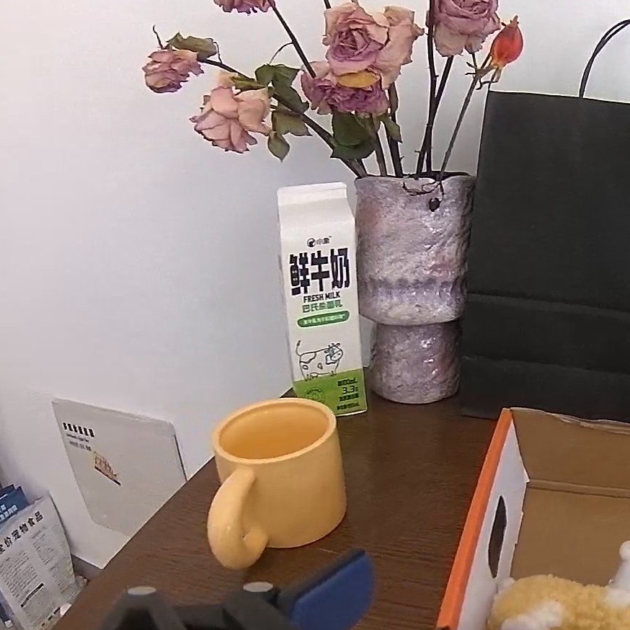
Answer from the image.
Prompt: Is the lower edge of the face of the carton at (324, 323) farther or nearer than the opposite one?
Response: Farther.

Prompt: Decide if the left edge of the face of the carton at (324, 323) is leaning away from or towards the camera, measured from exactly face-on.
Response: Towards the camera.

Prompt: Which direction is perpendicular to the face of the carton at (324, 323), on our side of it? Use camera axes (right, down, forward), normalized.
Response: [0.13, 0.24, -0.96]

